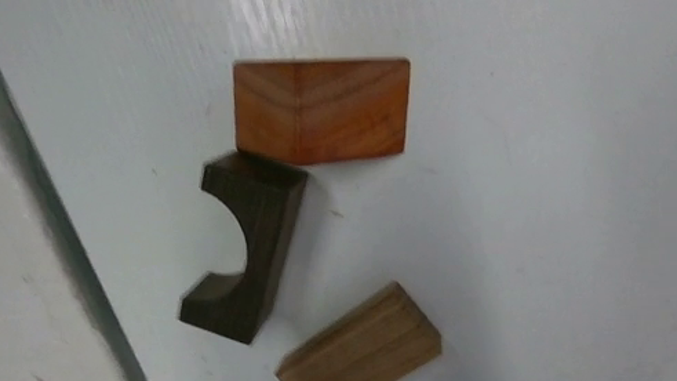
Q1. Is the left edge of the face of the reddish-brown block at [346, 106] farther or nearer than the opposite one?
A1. Nearer

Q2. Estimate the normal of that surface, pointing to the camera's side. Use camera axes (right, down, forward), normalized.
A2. x=0.58, y=0.17, z=-0.80

